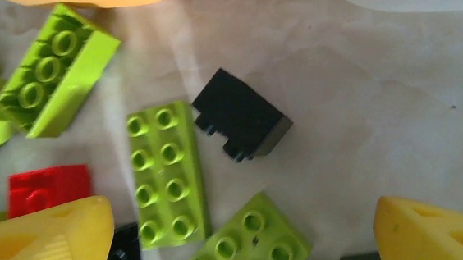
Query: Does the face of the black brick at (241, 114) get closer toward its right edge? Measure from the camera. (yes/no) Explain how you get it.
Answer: Normal (right, down, forward): x=-0.29, y=-0.01, z=-0.96
Result: Yes
